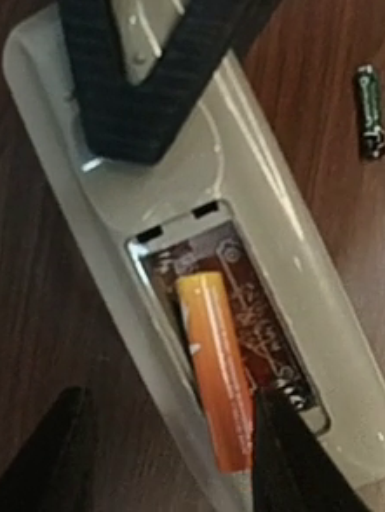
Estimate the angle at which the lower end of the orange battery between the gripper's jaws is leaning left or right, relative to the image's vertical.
12 degrees right.
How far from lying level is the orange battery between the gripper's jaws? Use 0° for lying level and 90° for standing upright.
12 degrees.
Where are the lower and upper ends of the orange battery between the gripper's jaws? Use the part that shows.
(240,470) and (198,273)
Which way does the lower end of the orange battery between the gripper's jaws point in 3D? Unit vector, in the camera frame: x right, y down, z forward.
(0.21, 0.98, 0.03)
